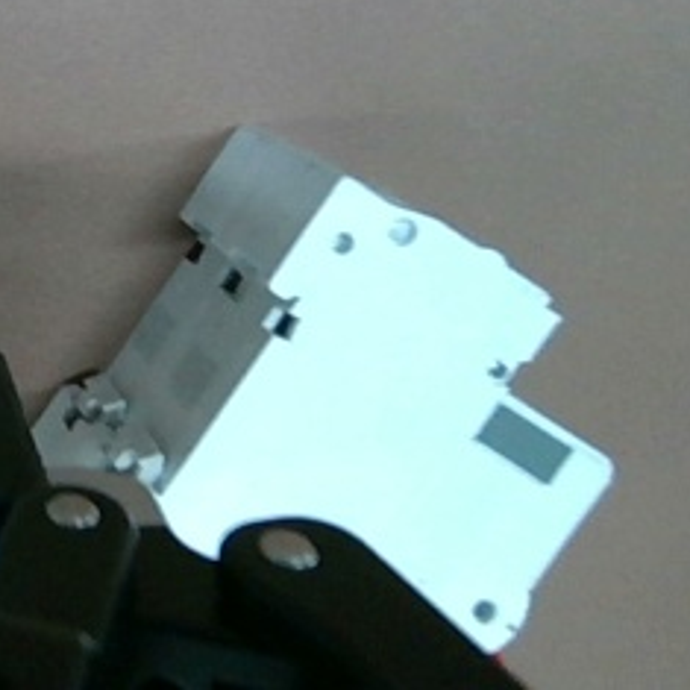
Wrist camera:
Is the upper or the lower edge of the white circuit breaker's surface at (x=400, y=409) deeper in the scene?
the lower edge

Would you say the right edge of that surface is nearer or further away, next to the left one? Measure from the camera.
further away

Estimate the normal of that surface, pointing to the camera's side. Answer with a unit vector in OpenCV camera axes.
[0.47, 0.37, -0.80]

